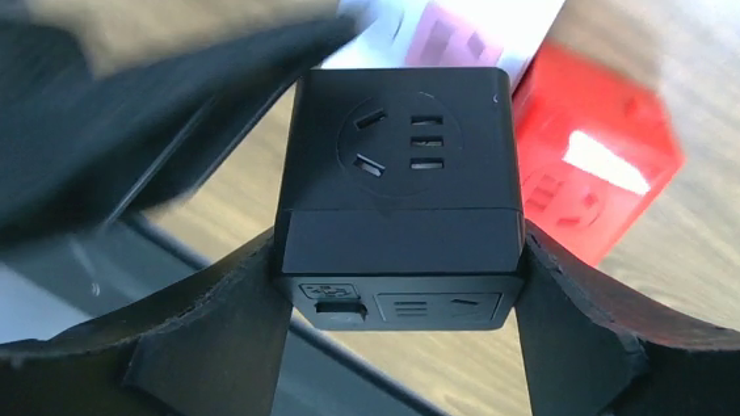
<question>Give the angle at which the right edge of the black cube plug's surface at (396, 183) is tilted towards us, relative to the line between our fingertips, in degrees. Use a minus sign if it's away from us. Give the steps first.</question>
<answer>Normal (right, down, forward): x=-0.11, y=-0.32, z=-0.94
Line between the fingertips: x=0.99, y=-0.01, z=-0.11
Result: 0</answer>
